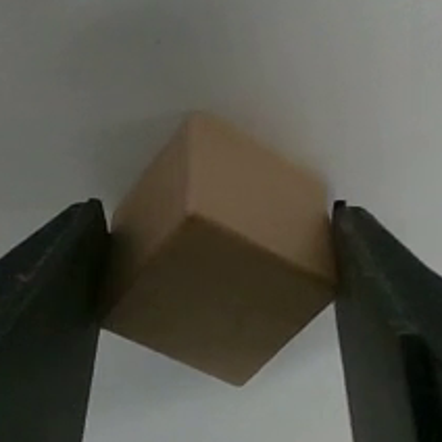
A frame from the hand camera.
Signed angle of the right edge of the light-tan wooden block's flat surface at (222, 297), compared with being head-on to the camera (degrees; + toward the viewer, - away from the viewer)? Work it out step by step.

Normal (right, down, forward): x=-0.02, y=0.66, z=-0.75
Result: 1

